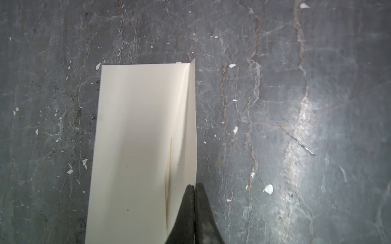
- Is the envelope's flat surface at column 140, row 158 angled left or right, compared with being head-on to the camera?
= left
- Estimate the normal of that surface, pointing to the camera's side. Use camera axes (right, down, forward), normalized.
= [-0.21, -0.03, -0.98]
